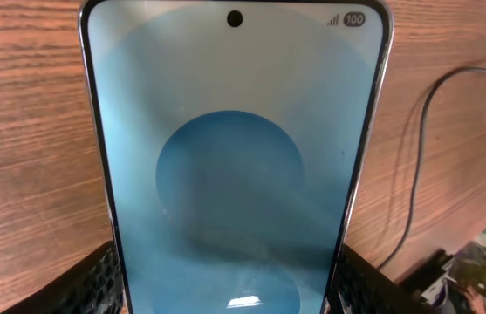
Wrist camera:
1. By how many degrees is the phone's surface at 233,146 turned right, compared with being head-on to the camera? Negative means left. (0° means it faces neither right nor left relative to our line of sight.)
3
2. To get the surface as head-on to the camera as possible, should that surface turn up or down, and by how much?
turn it up by 18°
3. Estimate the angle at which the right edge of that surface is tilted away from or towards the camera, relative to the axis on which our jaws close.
away by 2°
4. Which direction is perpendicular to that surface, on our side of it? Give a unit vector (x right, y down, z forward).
x=0.08, y=0.35, z=-0.93
